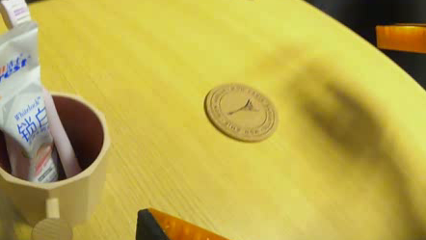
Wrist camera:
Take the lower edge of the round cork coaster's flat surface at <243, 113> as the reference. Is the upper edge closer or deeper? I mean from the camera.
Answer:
Deeper.
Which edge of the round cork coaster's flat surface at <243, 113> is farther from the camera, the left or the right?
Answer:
Right.
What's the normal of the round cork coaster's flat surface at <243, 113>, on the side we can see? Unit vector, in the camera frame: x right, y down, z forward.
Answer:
x=0.33, y=-0.62, z=-0.71
